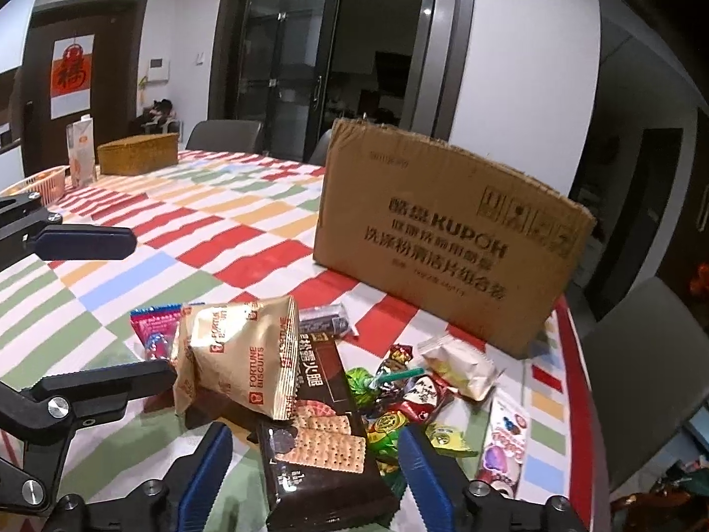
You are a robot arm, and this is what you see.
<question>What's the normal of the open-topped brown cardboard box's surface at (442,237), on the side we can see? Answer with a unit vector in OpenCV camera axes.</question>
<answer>(-0.43, 0.39, -0.81)</answer>
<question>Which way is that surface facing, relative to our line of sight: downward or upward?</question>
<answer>down</answer>
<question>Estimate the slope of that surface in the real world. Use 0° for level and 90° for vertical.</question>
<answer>88°</answer>
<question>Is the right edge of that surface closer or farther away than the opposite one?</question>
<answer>closer</answer>
